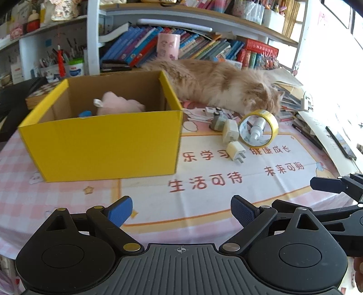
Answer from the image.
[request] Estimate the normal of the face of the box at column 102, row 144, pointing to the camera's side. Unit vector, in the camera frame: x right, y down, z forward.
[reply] [0.22, 0.65, -0.73]
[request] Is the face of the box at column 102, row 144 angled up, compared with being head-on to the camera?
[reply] no
